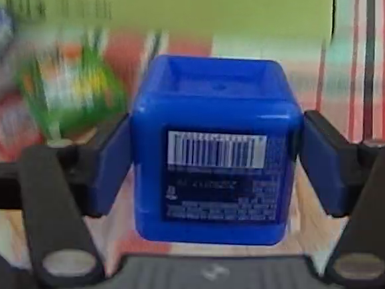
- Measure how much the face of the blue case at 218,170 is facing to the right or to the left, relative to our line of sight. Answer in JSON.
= {"direction": "none", "degrees": 0}
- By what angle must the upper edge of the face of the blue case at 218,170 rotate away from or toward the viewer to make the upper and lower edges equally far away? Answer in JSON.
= {"turn": "away", "degrees": 24}
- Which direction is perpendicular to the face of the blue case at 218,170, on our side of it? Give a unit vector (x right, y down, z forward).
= x=-0.05, y=0.36, z=-0.93
